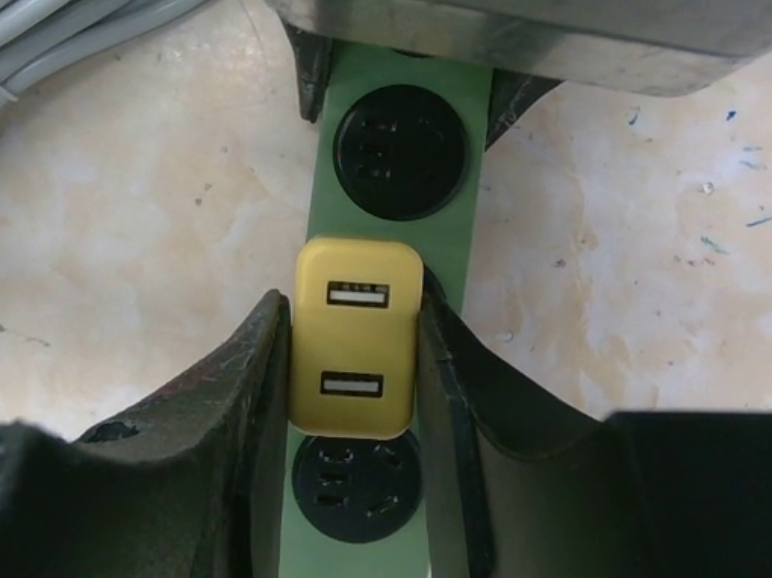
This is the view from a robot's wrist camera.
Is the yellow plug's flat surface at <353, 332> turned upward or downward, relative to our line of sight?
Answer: down
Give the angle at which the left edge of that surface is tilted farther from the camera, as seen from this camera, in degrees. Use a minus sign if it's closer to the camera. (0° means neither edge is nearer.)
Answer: 0
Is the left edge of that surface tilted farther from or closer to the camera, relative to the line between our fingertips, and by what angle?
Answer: closer by 1 degree
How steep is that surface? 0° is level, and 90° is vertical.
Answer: 4 degrees
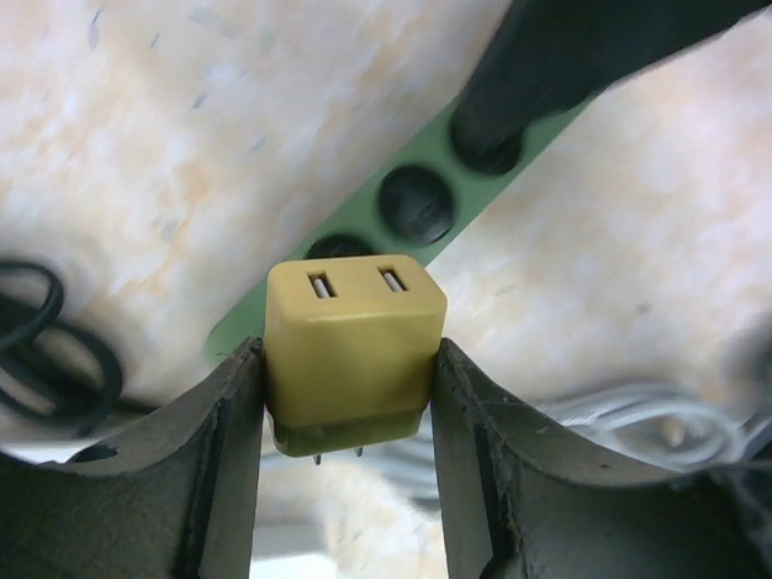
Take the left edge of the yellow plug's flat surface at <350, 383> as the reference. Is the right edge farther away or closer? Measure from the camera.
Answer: farther away
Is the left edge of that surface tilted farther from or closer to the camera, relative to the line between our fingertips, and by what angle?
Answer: closer by 14 degrees
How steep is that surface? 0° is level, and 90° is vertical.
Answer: 32 degrees
